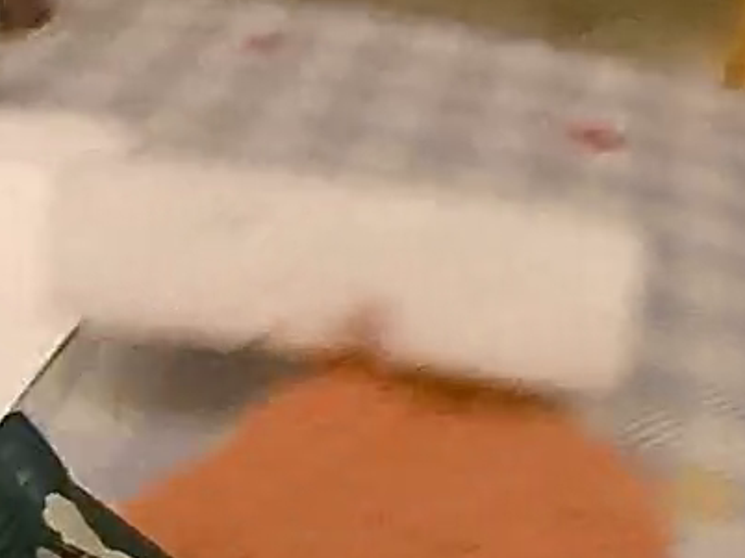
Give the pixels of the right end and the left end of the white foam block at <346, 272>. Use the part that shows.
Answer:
<640, 328> and <50, 231>
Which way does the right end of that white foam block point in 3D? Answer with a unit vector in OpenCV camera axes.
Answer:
(0.98, 0.16, -0.11)
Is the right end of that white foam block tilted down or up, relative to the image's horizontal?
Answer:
down
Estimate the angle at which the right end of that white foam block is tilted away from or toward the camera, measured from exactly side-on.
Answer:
toward the camera by 8 degrees
